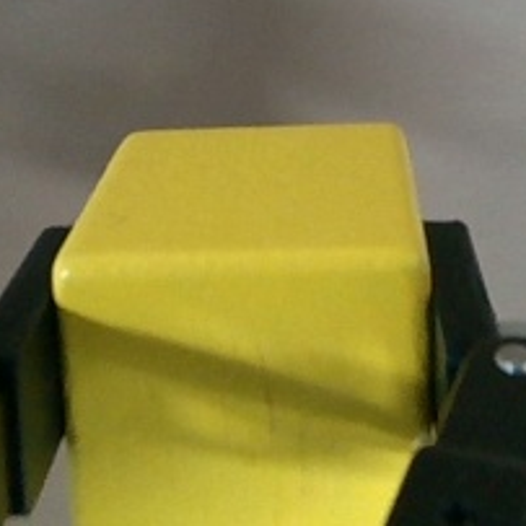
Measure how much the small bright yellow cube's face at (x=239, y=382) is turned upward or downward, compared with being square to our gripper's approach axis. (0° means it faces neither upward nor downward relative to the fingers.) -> downward by 1 degree
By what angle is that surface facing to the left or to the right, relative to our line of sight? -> to the left by 5 degrees
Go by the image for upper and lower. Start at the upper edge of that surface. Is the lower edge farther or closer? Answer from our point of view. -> farther
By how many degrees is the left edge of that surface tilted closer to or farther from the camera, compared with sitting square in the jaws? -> farther from the camera by 1 degree
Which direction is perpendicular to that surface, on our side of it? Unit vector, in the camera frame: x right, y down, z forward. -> [-0.06, 0.46, -0.89]
